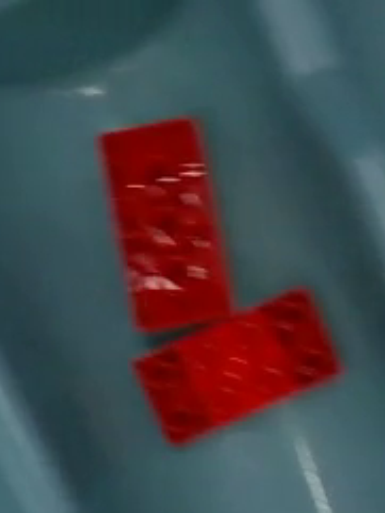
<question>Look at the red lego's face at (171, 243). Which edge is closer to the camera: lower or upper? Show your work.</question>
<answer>Normal (right, down, forward): (-0.14, -0.13, -0.98)
Result: Lower</answer>
